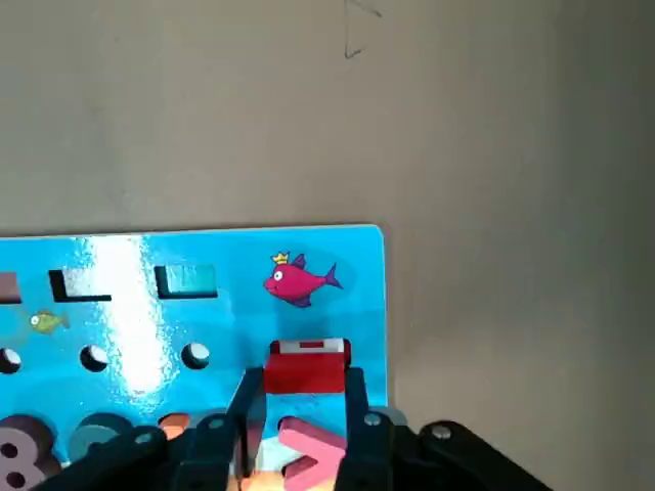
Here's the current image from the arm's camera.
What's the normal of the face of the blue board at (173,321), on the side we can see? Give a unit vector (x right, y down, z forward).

x=-0.04, y=0.19, z=-0.98

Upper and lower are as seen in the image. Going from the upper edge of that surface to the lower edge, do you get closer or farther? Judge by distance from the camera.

farther

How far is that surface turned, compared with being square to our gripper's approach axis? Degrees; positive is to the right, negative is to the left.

-2

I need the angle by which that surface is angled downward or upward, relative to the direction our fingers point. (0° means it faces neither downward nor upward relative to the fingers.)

down by 5 deg

